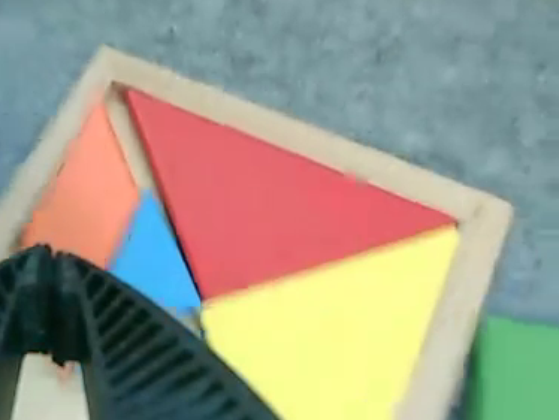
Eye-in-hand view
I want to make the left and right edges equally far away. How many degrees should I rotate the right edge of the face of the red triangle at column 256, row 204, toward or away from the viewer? Turn it 8° toward the viewer.
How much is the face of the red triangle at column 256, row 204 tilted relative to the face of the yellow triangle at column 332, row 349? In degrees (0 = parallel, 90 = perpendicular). 2°.
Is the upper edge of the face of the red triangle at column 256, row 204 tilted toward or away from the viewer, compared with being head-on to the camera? Away.
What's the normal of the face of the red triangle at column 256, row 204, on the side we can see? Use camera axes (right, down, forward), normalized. x=0.15, y=-0.36, z=-0.92
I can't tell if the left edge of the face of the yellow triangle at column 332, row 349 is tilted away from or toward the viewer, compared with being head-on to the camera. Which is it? Toward.
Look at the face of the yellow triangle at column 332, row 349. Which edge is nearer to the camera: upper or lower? Lower.
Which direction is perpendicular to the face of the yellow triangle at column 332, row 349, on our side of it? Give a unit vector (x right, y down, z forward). x=0.16, y=-0.34, z=-0.93
